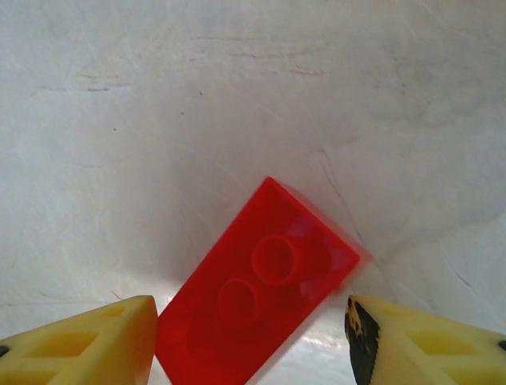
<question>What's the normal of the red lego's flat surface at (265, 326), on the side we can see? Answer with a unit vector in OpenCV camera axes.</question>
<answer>(-0.30, 0.05, -0.95)</answer>
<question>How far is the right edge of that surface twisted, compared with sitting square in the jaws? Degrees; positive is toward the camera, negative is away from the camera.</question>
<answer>18</answer>
